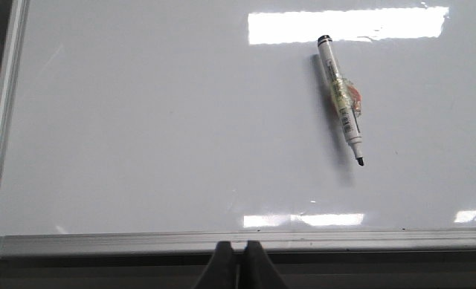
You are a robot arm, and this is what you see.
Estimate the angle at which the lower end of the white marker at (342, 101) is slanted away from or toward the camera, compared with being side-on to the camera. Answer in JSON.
{"direction": "toward", "degrees": 18}
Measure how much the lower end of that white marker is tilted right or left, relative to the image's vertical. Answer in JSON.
{"direction": "right", "degrees": 18}
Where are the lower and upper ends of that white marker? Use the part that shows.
(362, 165) and (321, 36)
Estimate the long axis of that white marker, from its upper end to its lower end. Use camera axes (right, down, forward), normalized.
[0.23, 0.93, -0.28]
